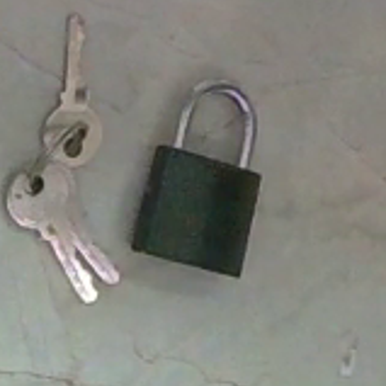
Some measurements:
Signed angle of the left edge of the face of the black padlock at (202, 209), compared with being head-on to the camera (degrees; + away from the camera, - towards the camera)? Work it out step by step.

Normal (right, down, forward): x=0.48, y=0.09, z=-0.87
Result: -29

